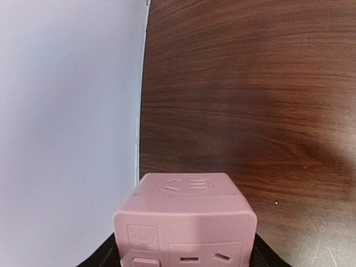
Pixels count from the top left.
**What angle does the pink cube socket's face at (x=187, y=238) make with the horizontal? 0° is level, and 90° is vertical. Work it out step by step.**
Normal (right, down, forward): x=-0.08, y=0.00, z=-1.00
Up: x=-0.65, y=0.03, z=-0.76
Result: 36 degrees

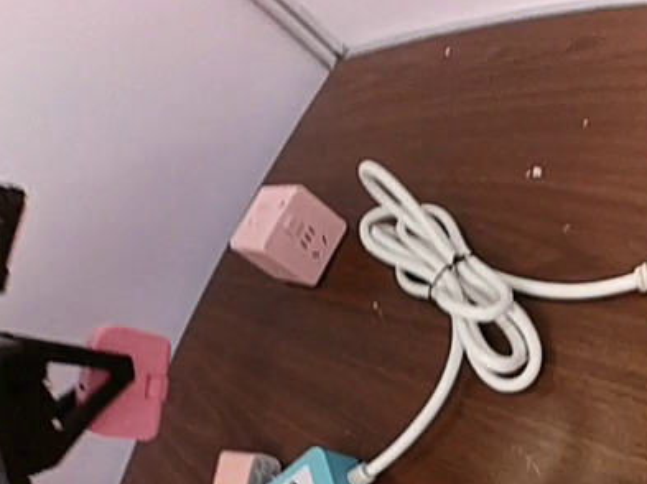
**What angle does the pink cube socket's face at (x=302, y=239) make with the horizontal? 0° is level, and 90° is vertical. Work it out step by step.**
Normal (right, down, forward): x=0.55, y=0.11, z=-0.83
Up: x=-0.70, y=-0.50, z=-0.52
Result: 89 degrees

